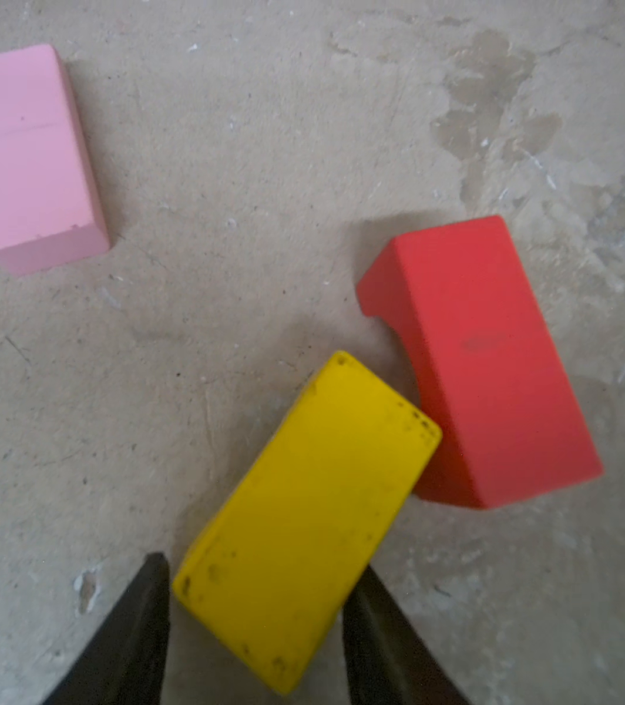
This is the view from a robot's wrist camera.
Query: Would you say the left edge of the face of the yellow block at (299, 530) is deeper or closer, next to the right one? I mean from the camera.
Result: Closer
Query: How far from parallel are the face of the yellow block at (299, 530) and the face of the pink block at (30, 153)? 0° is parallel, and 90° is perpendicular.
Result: 2 deg
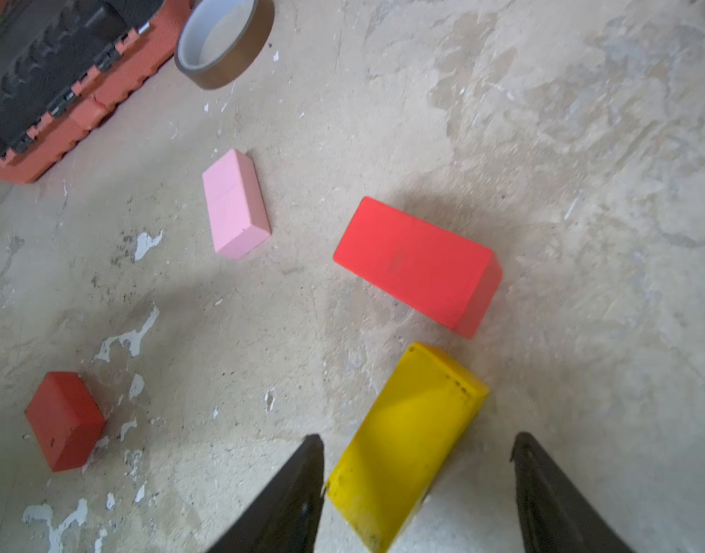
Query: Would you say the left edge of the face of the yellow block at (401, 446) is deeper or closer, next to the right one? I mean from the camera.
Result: Deeper
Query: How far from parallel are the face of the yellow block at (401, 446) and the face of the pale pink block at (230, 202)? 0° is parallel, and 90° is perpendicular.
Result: 1 deg
